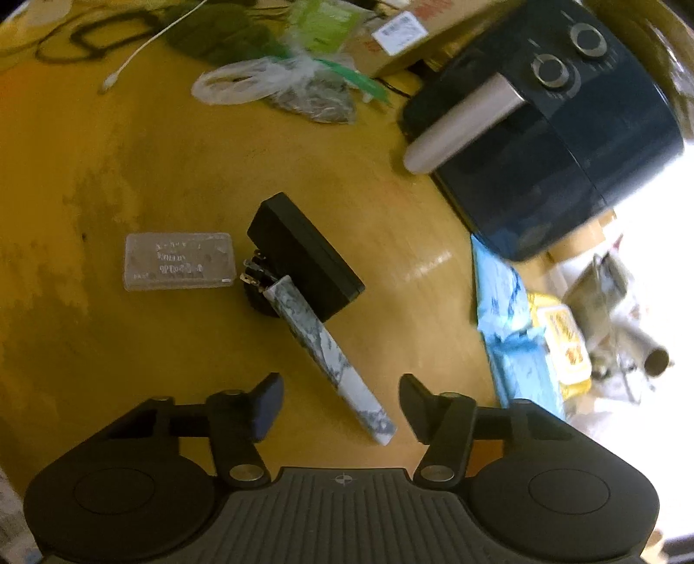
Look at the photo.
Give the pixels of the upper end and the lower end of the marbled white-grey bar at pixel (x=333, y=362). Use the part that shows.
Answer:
(x=276, y=281) and (x=391, y=441)
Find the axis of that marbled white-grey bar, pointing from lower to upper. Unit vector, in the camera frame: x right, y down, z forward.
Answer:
(-0.53, -0.83, -0.20)
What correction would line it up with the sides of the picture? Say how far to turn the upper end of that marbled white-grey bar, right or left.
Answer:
Turn it right by 36°
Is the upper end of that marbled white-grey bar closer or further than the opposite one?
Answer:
Closer
